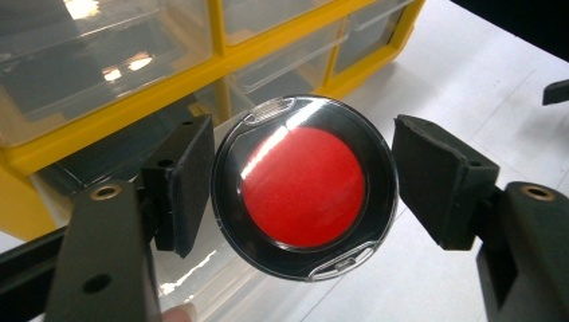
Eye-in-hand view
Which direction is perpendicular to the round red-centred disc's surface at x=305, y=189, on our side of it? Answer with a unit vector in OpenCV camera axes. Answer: [0.03, -0.20, -0.98]
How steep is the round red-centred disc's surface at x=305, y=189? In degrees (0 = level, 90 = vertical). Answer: 21 deg.
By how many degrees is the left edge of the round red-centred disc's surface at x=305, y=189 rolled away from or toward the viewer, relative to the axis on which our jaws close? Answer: 2 deg toward the viewer.
